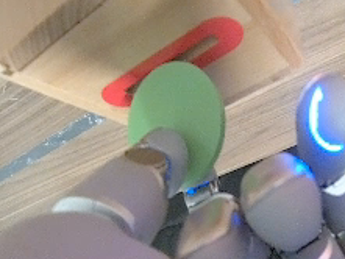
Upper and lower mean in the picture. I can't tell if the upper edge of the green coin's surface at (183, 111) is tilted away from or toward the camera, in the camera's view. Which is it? away
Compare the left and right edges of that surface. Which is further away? left
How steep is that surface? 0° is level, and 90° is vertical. 85 degrees
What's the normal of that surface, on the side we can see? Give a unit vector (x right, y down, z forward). x=-0.50, y=-0.21, z=-0.84
